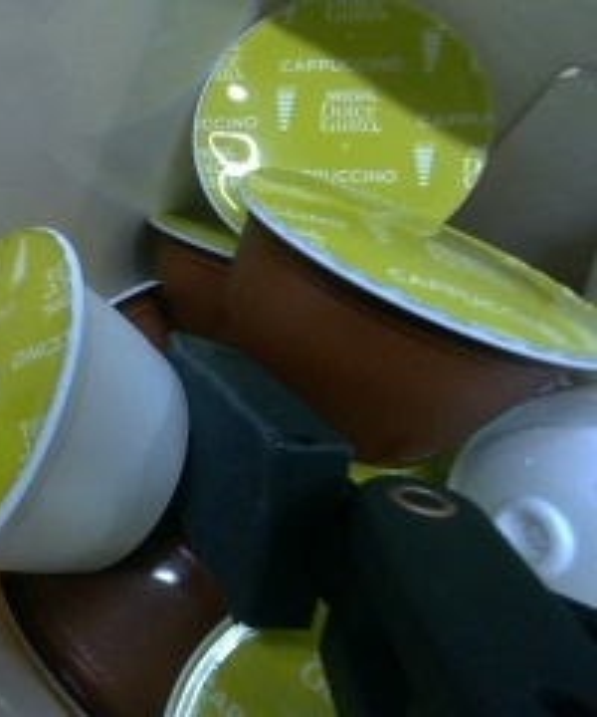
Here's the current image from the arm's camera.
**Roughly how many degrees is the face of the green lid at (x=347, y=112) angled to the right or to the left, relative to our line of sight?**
18 deg to the right.

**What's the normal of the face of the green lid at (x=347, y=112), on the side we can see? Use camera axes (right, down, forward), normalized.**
(0.26, -0.05, -0.96)

